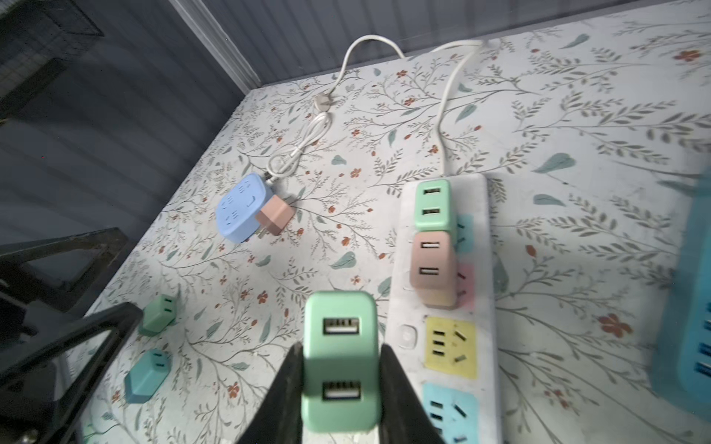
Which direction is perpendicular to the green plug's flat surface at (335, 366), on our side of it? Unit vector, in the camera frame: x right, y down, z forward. [0.07, -0.28, -0.96]
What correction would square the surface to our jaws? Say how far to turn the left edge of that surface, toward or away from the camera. Turn it away from the camera by 1°.
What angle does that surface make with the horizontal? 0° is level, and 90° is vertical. 33°.
